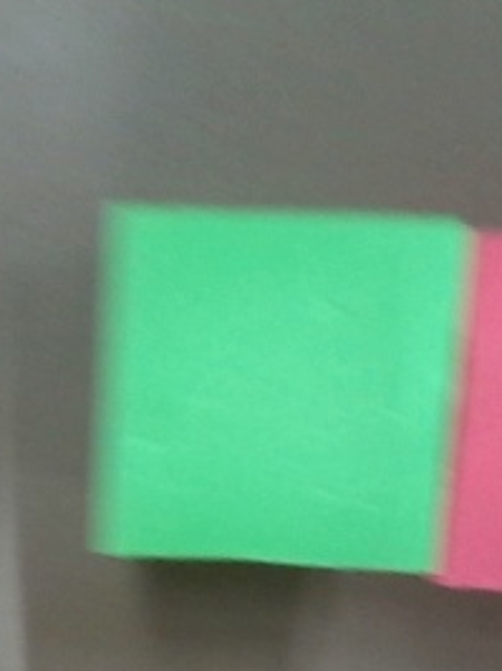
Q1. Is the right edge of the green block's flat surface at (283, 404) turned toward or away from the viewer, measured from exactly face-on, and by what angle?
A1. away from the viewer by 7 degrees

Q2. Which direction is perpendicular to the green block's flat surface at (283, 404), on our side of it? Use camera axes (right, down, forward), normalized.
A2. [0.09, -0.03, -1.00]

